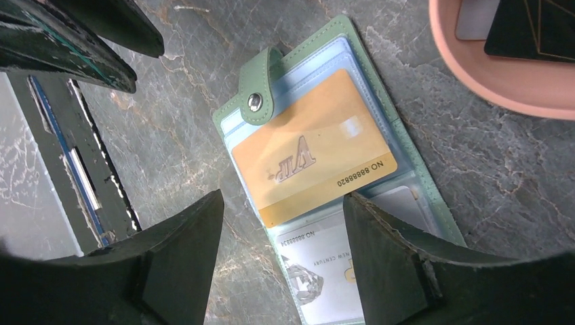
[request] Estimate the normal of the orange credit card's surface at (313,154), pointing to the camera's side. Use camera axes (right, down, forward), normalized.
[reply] [-0.49, 0.10, -0.87]
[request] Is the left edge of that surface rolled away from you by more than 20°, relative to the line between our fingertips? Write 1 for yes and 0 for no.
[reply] 1
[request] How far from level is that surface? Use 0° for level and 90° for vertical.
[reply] 3°.
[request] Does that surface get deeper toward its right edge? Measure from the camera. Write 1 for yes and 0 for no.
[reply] 0
